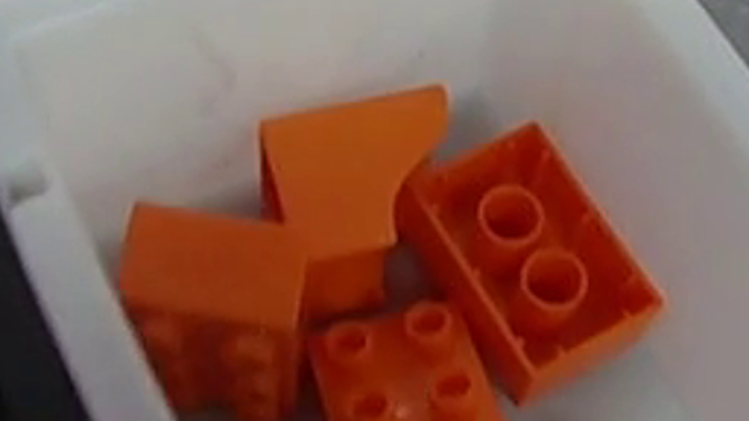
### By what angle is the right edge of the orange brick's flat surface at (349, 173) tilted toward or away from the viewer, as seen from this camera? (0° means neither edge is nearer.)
3° away

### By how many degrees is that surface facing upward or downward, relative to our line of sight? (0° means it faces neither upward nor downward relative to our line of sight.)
25° up

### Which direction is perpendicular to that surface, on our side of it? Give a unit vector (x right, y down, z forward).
[0.06, -0.40, -0.91]

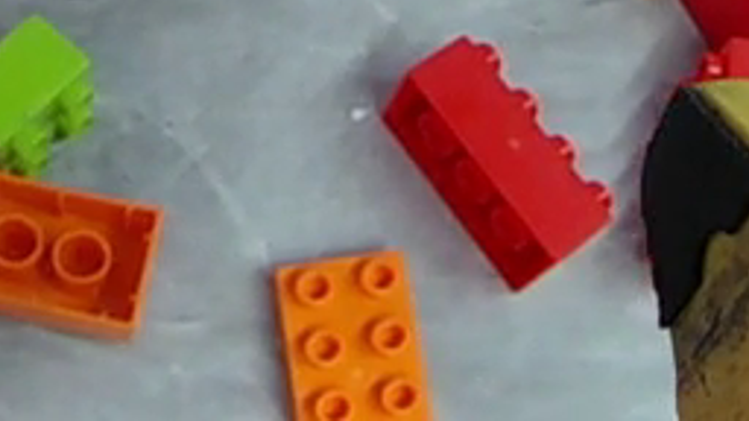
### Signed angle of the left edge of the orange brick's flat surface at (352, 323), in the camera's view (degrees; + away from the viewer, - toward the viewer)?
-10

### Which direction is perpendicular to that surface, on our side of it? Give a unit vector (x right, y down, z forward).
[0.18, -0.29, -0.94]

